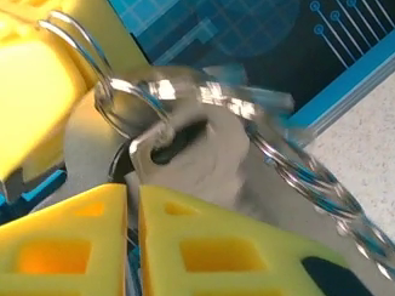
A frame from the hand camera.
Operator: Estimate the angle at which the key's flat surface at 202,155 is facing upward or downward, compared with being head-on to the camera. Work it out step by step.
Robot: Normal (right, down, forward): (0.05, 0.43, -0.90)
Result: downward by 27 degrees
